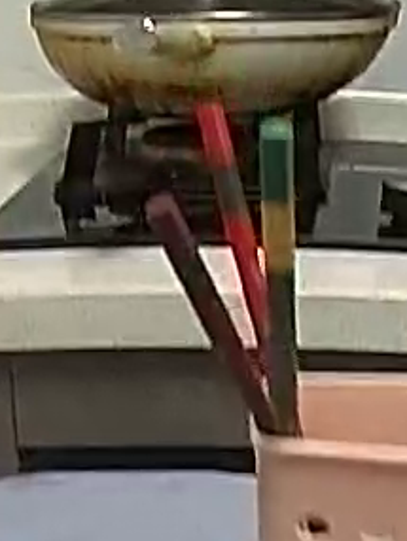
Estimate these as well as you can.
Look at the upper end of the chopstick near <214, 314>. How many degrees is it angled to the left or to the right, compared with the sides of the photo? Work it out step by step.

Ends: upper <153, 196>; lower <275, 433>
Result: left by 27 degrees

